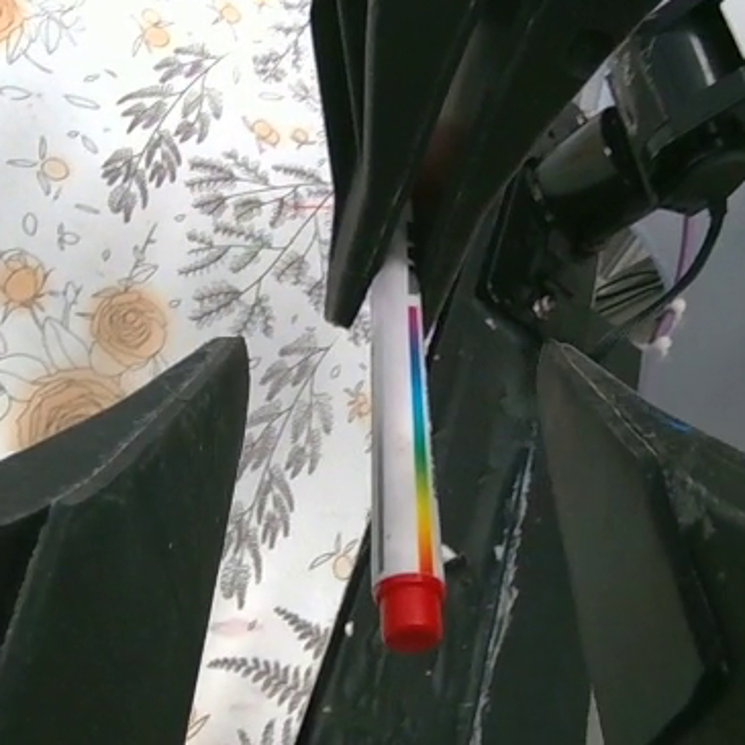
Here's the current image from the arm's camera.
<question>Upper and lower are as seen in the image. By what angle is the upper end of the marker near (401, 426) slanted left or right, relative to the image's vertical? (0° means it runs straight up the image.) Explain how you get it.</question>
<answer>Ends: upper (393, 219); lower (410, 652)
Result: 2° left</answer>
